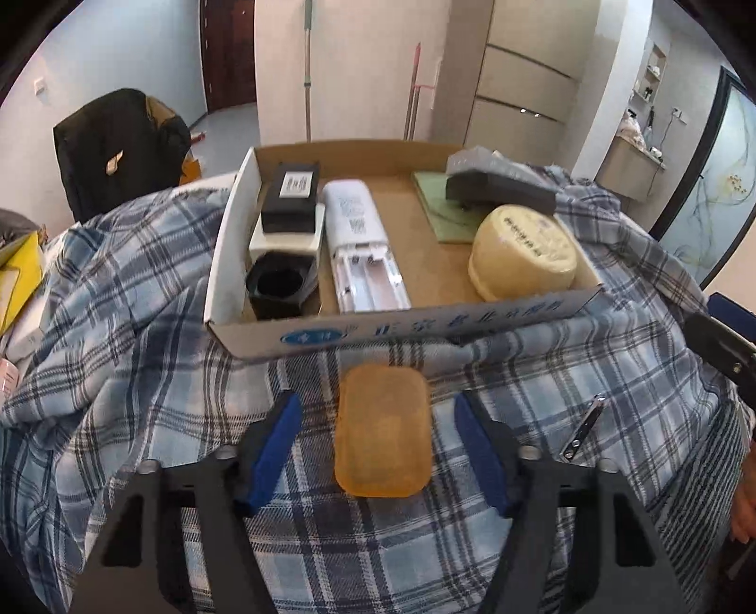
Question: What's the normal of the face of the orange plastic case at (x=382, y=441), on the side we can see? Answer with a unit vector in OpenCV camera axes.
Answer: [0.10, -0.56, -0.82]

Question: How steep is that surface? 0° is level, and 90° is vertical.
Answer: 3°

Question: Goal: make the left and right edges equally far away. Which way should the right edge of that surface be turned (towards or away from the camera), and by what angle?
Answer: turn it 7° towards the camera

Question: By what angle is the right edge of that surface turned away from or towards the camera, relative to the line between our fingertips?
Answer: 5° away from the camera

